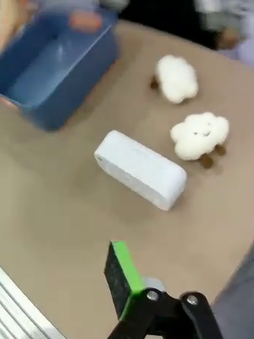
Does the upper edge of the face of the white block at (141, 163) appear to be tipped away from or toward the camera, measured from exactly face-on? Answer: away from the camera
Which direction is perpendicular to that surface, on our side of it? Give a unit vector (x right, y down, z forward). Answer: x=-0.15, y=-0.38, z=-0.91
